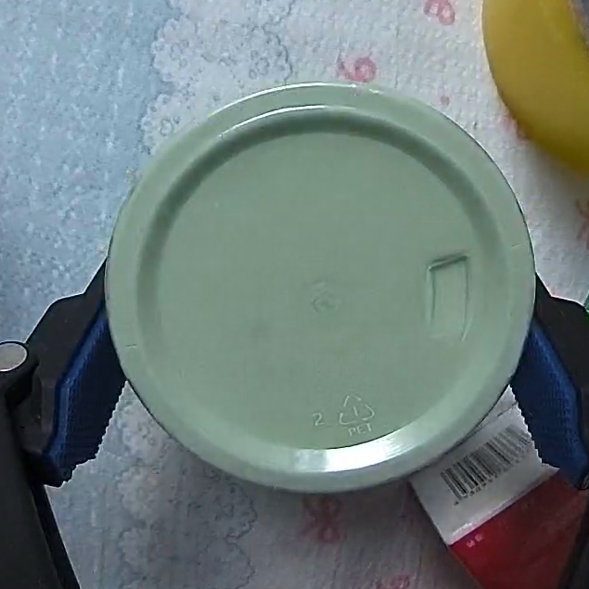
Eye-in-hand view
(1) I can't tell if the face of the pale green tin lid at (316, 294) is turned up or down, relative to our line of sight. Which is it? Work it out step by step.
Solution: Normal (right, down, forward): x=0.03, y=0.15, z=-0.99
Result: Down.
